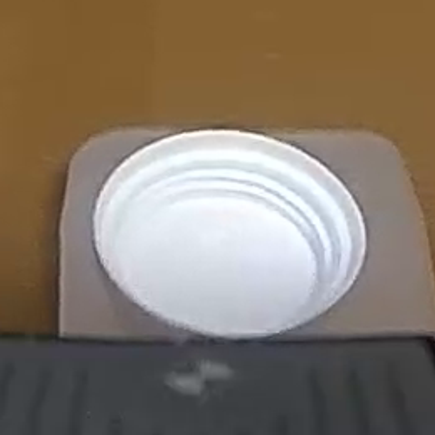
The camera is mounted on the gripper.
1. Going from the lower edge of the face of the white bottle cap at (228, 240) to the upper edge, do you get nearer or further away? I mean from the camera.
Further away.
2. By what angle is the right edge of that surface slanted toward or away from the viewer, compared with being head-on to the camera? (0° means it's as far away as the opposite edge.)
6° away.
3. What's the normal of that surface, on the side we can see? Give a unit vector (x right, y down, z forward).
[0.08, -0.57, -0.82]
